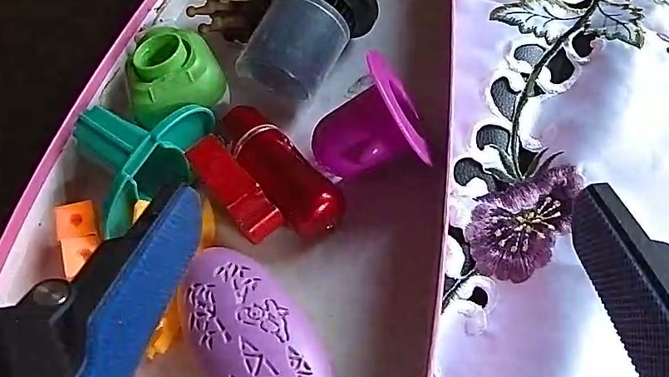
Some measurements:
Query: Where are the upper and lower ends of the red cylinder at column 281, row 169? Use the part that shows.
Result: column 230, row 110 and column 334, row 227
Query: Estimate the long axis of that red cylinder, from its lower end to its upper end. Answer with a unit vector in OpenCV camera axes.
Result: (-0.63, -0.66, 0.41)
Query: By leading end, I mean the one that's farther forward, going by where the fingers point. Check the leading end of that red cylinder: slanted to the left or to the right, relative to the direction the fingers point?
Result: to the left
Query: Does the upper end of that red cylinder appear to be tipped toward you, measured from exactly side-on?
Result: no
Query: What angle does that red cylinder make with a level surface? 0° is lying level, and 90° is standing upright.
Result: 7 degrees
